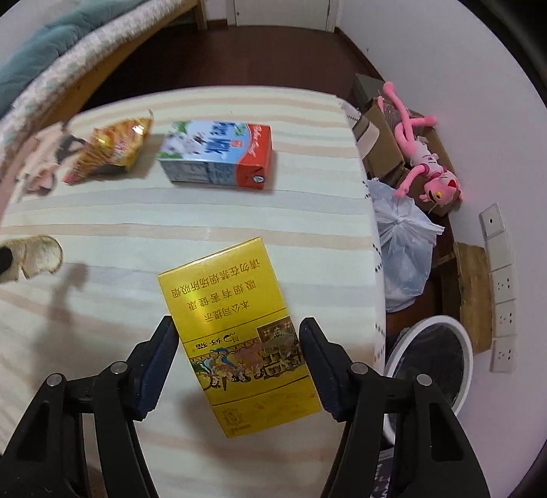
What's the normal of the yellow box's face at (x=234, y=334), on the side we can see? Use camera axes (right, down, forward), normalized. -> (0.14, -0.20, -0.97)
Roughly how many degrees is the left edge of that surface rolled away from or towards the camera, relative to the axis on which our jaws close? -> 0°
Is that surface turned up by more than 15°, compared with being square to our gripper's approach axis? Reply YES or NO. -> YES
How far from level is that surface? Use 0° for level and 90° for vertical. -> 9°
